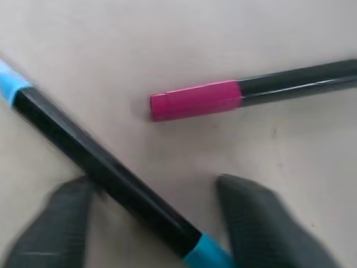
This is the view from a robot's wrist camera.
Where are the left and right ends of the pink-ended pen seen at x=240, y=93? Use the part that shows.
x=150, y=110 and x=356, y=71
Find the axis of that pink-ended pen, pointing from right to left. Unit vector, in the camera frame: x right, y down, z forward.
[-0.96, 0.18, -0.21]
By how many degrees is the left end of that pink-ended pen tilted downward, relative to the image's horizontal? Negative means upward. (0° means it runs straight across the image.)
11
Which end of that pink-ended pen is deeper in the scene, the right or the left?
right
